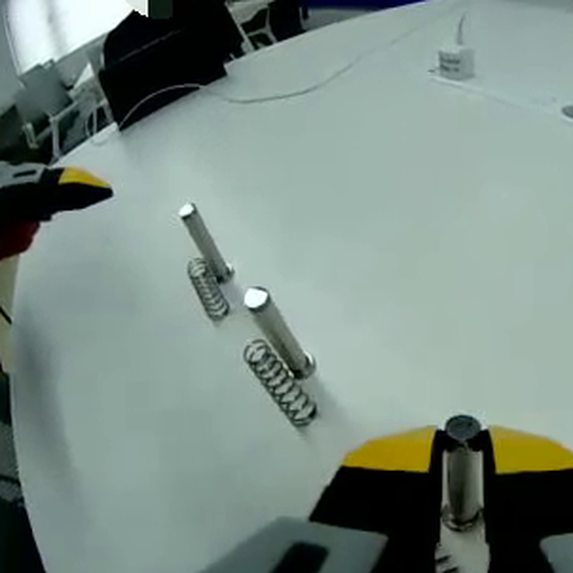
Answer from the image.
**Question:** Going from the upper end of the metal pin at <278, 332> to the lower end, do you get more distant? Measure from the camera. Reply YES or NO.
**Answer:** YES

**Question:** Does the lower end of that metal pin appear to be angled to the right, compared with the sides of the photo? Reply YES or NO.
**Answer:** YES

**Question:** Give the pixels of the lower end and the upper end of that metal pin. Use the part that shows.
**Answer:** <308, 376> and <249, 287>

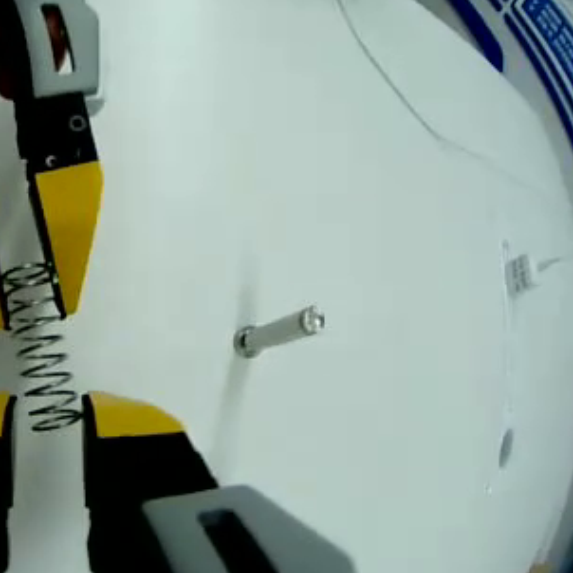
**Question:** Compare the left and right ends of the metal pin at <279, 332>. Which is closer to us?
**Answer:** Right.

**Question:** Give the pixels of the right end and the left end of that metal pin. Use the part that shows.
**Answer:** <323, 315> and <234, 346>

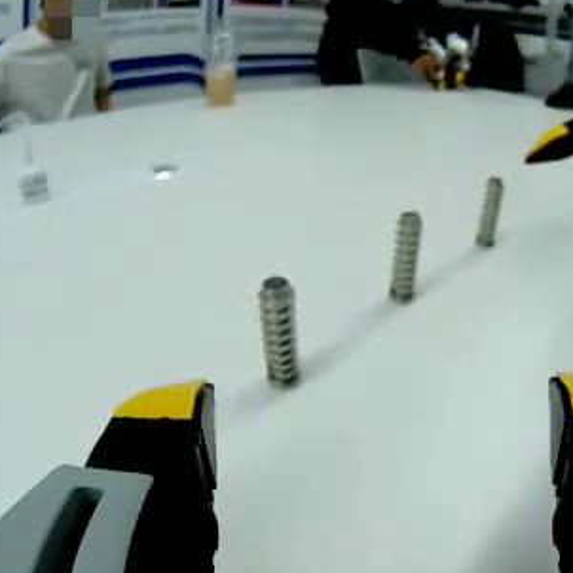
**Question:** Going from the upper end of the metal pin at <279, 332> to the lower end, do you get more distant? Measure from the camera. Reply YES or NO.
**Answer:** YES

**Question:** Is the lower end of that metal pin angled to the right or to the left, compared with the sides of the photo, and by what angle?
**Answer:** Right by 6°.

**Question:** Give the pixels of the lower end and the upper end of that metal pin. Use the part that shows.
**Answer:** <285, 386> and <274, 277>

